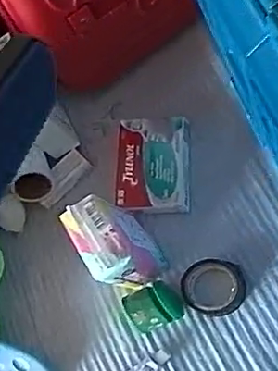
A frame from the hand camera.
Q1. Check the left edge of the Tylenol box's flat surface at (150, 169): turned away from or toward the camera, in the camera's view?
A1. Away

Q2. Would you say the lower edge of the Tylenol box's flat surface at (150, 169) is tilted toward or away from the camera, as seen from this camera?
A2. Toward

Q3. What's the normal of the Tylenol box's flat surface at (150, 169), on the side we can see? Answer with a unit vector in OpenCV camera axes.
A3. [-0.30, -0.37, -0.88]

